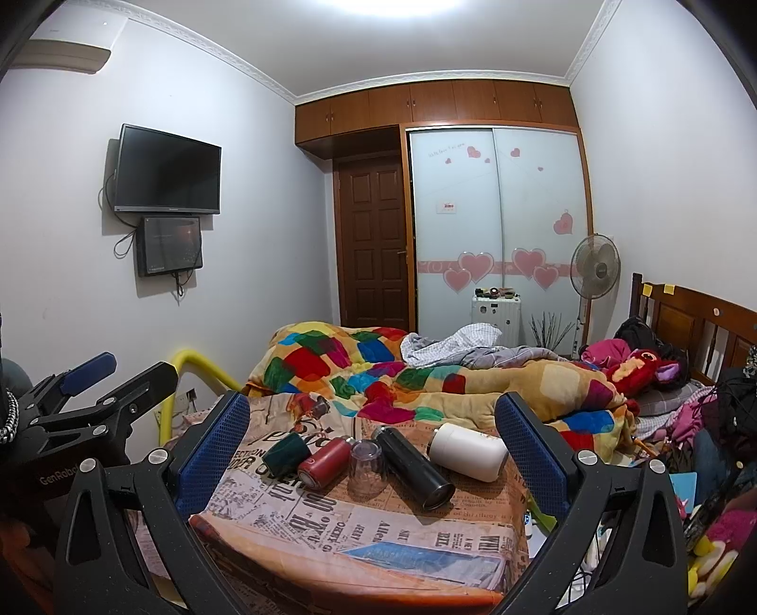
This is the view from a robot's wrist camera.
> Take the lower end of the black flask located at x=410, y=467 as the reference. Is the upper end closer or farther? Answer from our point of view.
Farther.
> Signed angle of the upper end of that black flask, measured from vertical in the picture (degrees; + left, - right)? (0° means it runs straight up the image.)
39
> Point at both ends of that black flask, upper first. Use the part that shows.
x=378, y=427 and x=442, y=506
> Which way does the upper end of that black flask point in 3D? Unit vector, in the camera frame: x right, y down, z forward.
x=-0.43, y=-0.23, z=0.88
